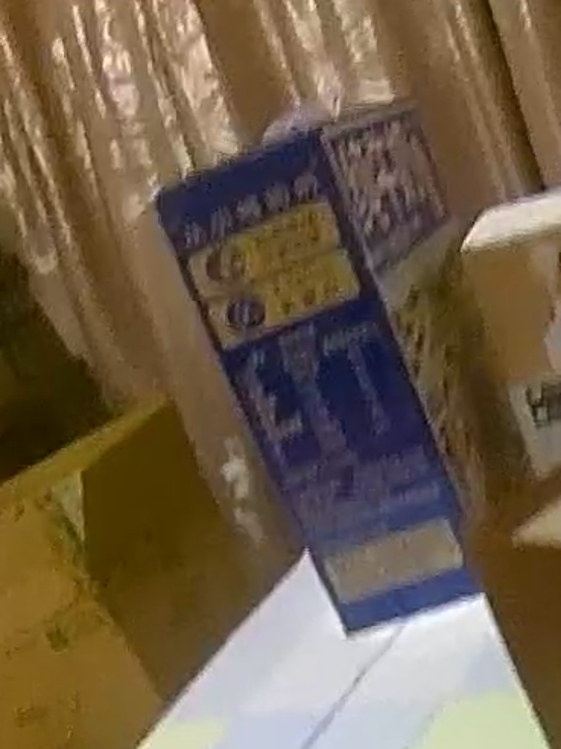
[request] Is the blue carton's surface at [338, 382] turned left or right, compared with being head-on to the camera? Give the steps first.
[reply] Normal (right, down, forward): x=-0.26, y=0.29, z=-0.92
Result: left
